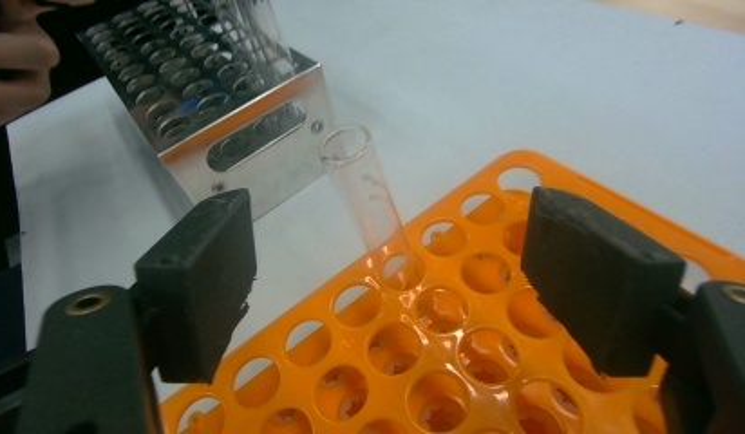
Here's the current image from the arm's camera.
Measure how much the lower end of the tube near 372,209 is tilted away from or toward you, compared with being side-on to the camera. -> away by 52 degrees
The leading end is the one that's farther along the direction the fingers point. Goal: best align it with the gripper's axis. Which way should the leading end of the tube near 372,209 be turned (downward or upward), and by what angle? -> turn it up by 56 degrees
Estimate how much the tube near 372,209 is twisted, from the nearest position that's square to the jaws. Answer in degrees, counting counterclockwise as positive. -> 21
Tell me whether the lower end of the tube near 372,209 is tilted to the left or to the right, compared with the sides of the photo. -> right
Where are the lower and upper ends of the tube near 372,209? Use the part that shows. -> 409,288 and 335,129
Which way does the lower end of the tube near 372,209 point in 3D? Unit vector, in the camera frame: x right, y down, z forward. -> (0.28, 0.58, 0.76)
